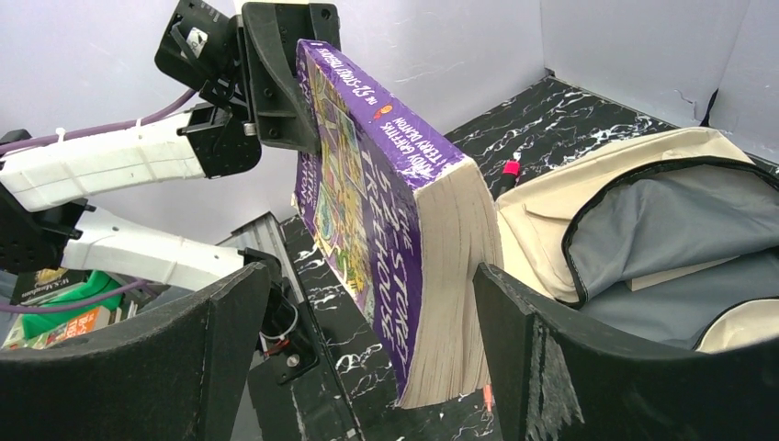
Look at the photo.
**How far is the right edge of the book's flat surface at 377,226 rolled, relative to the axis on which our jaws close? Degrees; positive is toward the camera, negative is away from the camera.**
68

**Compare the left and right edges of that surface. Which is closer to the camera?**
right

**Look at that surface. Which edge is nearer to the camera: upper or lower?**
upper

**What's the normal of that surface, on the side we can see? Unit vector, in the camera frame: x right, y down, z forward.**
x=-0.92, y=0.21, z=-0.33

